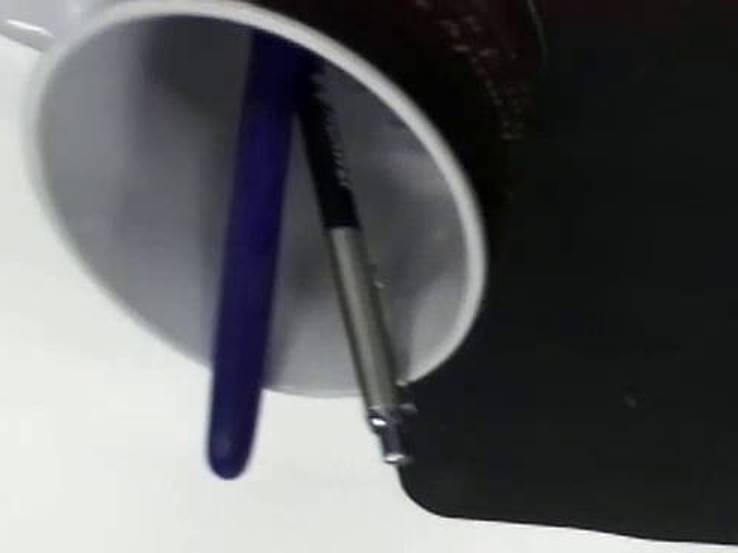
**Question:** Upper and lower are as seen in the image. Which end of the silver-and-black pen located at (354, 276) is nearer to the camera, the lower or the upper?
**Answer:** The lower end.

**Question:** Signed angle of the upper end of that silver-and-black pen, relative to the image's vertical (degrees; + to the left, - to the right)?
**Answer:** 14

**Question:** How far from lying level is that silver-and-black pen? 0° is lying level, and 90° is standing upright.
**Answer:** 56°.

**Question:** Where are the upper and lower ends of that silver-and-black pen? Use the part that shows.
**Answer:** (303, 66) and (399, 465)

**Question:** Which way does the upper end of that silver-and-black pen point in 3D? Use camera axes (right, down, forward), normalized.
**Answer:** [-0.16, -0.83, 0.53]

